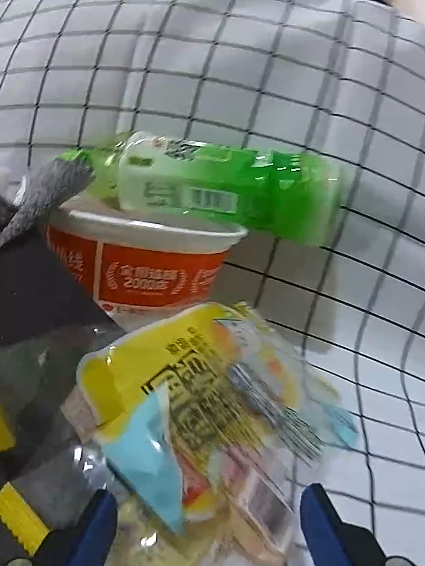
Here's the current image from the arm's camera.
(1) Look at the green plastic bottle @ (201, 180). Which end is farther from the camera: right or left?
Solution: left
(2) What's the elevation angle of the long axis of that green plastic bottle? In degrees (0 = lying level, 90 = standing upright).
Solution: 2 degrees
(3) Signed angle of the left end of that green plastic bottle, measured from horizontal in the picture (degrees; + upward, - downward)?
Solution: 9
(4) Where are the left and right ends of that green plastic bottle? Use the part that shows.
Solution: (62, 169) and (337, 210)
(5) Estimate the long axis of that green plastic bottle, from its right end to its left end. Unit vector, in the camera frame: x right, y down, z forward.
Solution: (-0.96, -0.22, 0.15)
